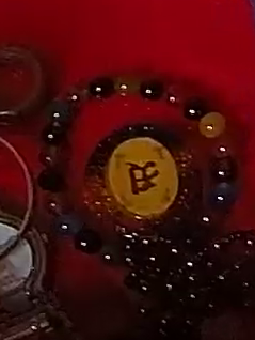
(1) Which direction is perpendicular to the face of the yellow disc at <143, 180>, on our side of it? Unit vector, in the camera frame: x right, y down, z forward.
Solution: (-0.17, -0.38, -0.91)
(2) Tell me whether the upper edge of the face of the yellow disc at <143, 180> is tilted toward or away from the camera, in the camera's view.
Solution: away from the camera
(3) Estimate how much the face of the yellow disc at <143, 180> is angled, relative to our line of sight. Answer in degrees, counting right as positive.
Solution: -9
